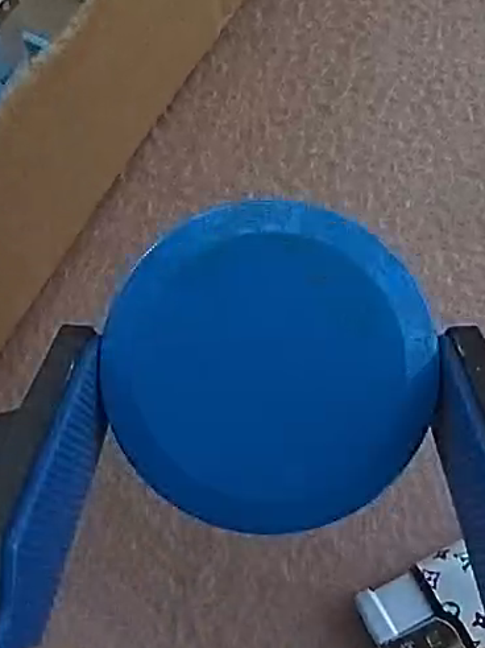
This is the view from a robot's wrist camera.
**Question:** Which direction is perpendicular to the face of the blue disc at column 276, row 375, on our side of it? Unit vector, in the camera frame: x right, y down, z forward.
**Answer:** x=-0.05, y=0.11, z=-0.99

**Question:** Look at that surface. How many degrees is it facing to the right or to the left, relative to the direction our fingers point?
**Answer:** 1 degree left

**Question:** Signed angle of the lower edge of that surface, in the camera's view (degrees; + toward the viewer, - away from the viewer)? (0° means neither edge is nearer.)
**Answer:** -10

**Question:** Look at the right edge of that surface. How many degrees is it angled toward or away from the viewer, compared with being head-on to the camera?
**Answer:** 0 degrees

